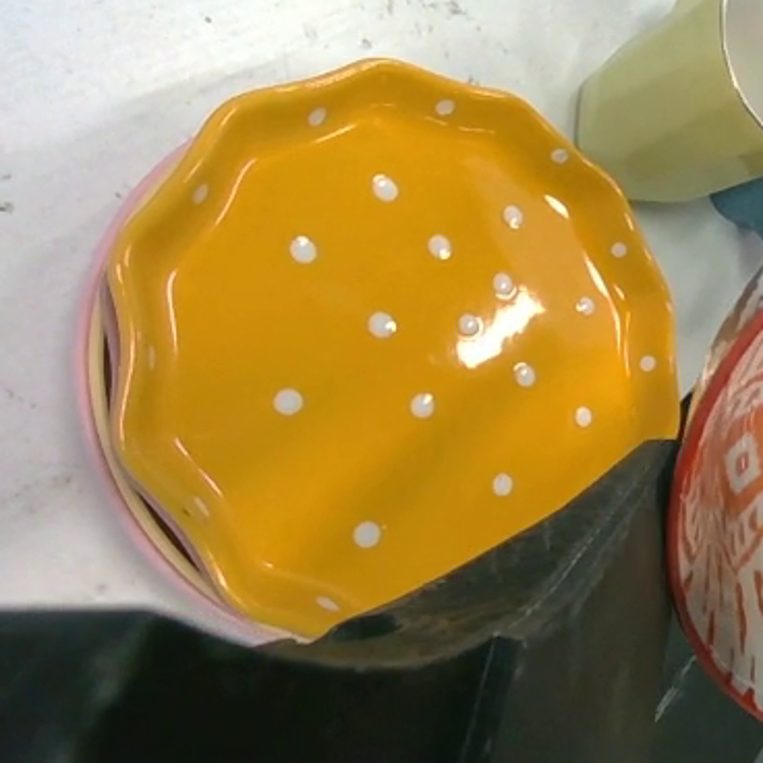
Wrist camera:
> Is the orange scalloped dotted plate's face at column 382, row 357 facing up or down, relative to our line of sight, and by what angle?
8 degrees up
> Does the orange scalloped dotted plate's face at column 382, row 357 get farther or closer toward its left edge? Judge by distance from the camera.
closer
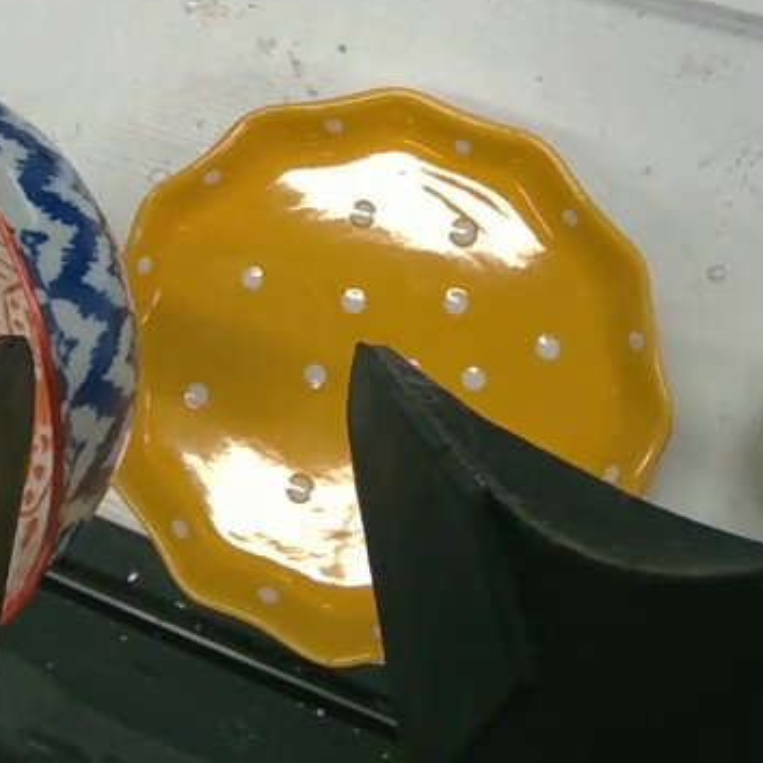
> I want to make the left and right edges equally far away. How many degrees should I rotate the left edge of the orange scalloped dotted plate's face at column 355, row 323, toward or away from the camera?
turn it 5 degrees toward the camera
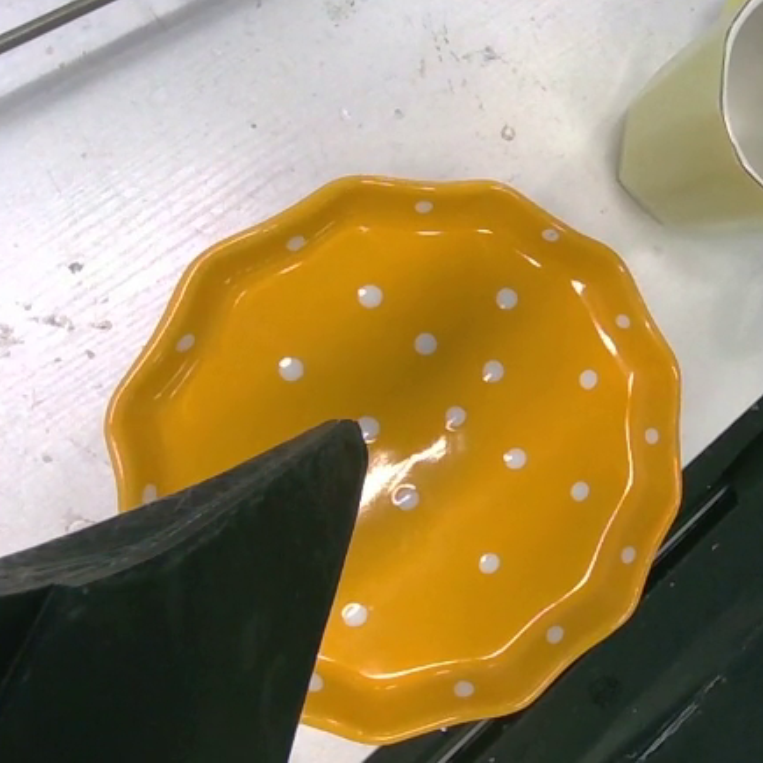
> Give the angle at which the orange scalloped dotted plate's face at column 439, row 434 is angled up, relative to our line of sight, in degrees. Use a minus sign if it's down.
-10
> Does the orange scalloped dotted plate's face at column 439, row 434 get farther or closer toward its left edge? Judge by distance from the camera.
closer
